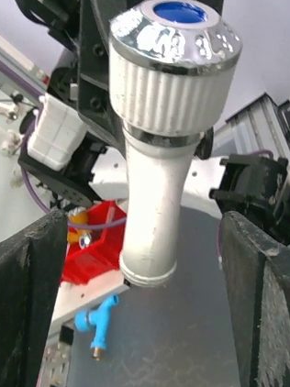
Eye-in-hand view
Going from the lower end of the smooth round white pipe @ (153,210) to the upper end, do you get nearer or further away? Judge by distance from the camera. nearer
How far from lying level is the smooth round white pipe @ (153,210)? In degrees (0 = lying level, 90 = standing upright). 35°
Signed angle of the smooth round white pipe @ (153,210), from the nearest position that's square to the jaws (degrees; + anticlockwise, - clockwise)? -7
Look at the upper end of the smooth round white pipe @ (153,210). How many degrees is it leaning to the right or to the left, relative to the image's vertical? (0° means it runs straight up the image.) right by 5°
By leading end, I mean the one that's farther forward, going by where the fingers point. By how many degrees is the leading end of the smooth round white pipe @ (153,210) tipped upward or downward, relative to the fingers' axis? up by 50°
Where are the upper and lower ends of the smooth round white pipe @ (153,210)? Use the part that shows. (160,135) and (145,286)
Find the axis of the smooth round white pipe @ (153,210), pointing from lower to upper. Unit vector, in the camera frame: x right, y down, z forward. [0.09, -0.97, -0.22]
